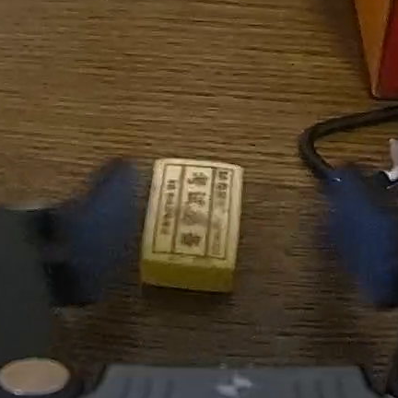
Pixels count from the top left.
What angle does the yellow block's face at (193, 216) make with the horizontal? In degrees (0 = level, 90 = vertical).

1°

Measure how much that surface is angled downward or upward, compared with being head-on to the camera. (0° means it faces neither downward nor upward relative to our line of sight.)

37° up

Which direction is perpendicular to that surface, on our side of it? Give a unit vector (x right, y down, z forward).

(0.03, -0.62, -0.79)

